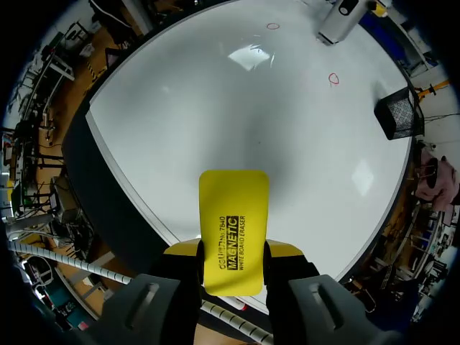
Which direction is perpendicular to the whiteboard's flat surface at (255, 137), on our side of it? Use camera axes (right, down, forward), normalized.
[-0.02, -0.02, -1.00]
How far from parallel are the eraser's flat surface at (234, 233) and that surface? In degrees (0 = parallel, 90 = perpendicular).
2°
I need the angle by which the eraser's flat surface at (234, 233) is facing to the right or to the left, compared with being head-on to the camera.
left by 1°
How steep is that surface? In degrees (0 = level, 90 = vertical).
2°
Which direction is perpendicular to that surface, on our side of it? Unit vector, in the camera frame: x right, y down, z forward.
[-0.04, -0.05, -1.00]
